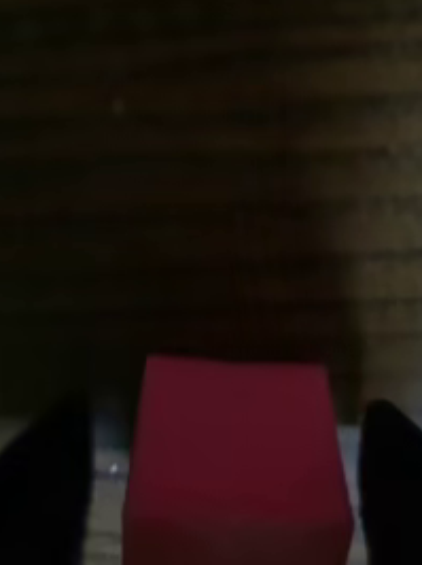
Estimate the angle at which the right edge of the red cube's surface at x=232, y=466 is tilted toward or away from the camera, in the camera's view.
Away from the camera by 6°
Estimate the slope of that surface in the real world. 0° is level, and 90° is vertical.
87°
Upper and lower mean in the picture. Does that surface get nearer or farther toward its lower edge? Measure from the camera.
Nearer
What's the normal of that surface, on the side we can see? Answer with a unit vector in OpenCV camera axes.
[0.07, -0.81, -0.59]
